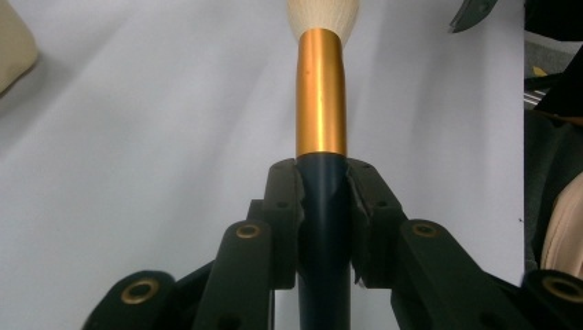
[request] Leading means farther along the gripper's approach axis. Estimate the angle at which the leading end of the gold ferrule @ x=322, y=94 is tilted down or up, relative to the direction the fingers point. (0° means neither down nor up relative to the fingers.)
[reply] 59° up.
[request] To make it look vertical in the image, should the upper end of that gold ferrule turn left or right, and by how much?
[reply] Turn it 1° left.
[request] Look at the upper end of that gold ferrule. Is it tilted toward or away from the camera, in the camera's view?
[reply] Away.
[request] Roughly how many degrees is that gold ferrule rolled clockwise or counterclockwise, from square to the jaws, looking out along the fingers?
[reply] 2° clockwise.
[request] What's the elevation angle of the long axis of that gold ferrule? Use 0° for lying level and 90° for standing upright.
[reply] 14°.
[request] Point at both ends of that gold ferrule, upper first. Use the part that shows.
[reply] x=322, y=28 and x=321, y=154
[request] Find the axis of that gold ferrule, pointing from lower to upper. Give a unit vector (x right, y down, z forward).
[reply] x=0.03, y=-0.97, z=0.22
